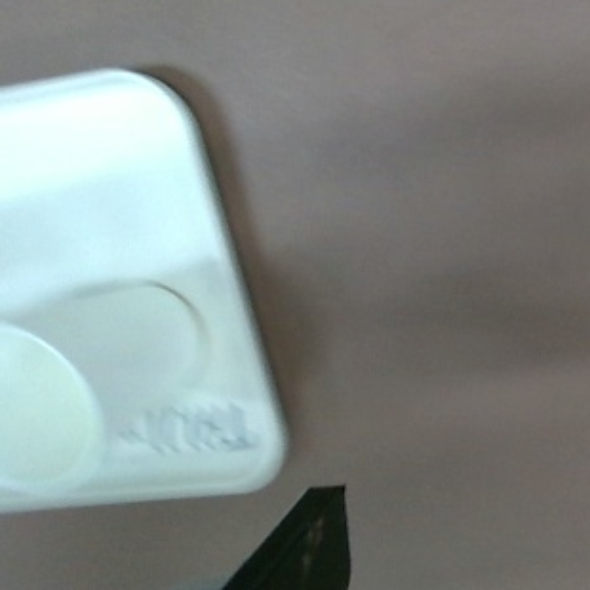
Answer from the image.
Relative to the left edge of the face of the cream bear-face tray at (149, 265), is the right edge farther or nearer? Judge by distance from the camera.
nearer
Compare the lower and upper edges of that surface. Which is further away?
the lower edge
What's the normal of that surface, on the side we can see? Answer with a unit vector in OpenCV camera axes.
[-0.51, 0.32, -0.80]
